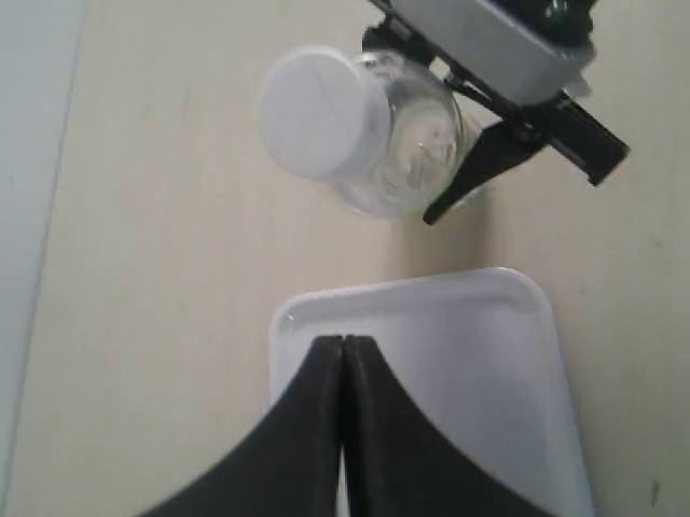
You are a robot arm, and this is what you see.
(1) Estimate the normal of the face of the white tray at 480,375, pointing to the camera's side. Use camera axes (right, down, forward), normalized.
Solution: [-0.31, -0.20, -0.93]
